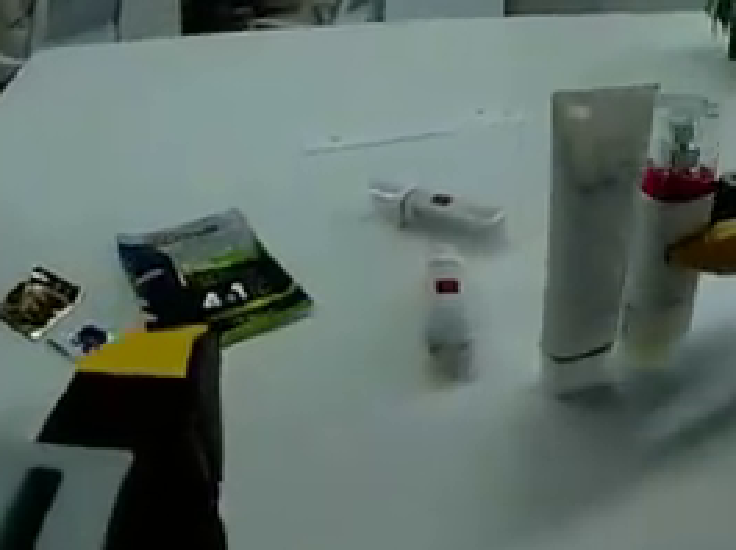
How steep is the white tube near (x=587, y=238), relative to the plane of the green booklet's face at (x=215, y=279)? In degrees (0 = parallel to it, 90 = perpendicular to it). 88 degrees.
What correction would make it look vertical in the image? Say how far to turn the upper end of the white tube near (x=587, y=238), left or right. Turn it left by 8 degrees.
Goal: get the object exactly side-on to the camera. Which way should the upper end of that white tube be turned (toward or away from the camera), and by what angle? Turn it away from the camera by 33 degrees.
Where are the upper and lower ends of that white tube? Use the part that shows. (x=607, y=81) and (x=565, y=394)
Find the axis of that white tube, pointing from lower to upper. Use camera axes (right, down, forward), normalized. [-0.05, -0.82, -0.57]
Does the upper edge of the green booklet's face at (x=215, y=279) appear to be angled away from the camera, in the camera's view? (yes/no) Yes.
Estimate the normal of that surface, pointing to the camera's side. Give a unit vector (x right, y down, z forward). [-0.04, -0.80, -0.60]
